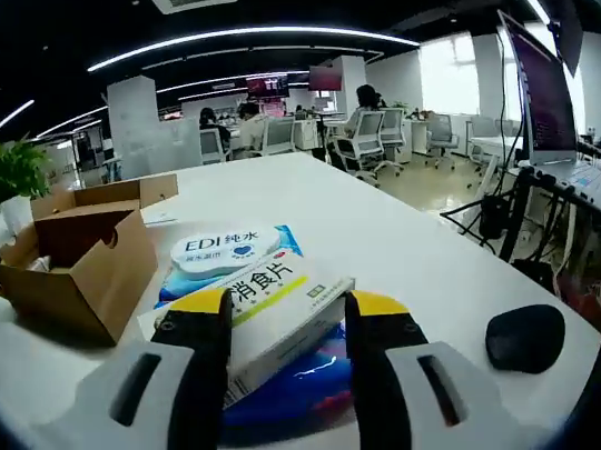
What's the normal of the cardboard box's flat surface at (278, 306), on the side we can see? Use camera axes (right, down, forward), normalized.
[-0.07, -0.88, -0.47]

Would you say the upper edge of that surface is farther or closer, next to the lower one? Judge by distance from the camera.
farther

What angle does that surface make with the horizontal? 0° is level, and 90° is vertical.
2 degrees

